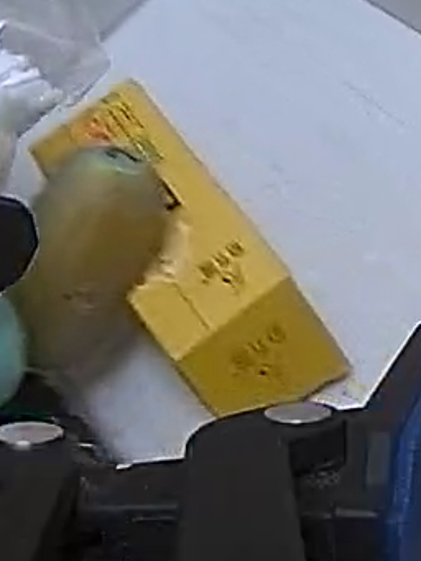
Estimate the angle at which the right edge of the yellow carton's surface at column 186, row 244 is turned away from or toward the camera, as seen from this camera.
Toward by 22°
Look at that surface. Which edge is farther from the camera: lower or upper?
Upper
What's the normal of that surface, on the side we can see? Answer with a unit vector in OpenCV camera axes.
x=-0.31, y=-0.46, z=-0.83
